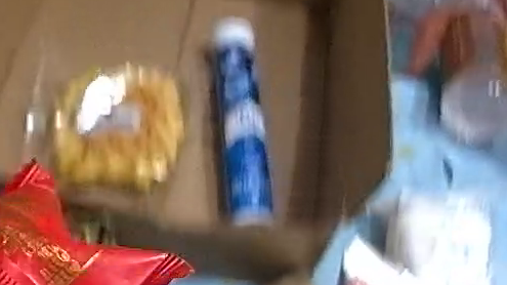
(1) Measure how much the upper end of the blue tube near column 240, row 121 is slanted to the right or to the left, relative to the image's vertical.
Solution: 5 degrees left
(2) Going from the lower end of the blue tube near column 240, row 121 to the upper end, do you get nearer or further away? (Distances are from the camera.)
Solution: further away
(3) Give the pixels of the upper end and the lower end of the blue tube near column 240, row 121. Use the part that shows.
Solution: column 229, row 19 and column 247, row 225
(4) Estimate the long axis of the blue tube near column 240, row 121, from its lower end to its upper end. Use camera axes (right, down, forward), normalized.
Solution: [-0.08, -0.87, 0.49]
